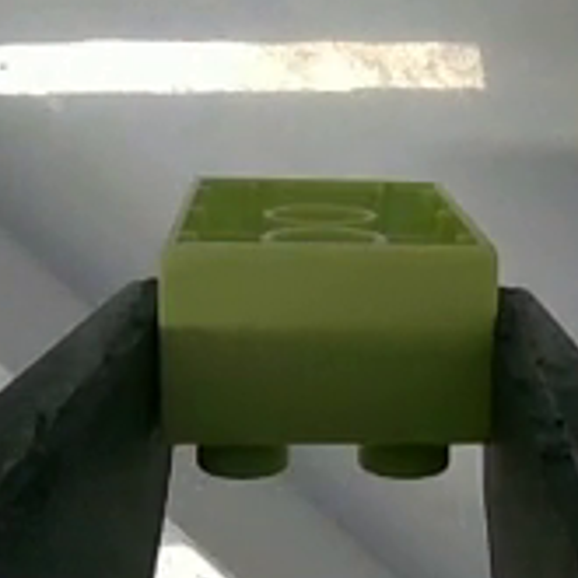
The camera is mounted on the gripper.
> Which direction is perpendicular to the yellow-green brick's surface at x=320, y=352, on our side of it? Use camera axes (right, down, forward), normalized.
(-0.10, 0.25, -0.96)
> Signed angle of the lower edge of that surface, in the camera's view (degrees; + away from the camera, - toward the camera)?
17
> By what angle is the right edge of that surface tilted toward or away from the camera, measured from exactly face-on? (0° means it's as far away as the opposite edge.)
5 degrees toward
